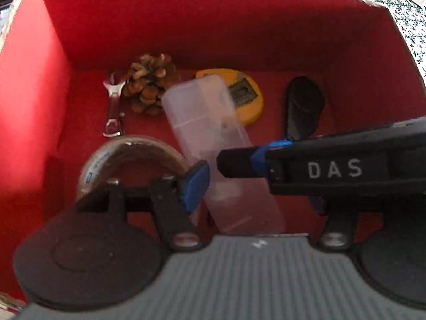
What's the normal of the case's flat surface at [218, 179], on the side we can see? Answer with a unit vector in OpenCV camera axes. (0.19, 0.00, -0.98)
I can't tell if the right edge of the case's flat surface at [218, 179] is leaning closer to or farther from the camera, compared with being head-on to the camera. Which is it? farther
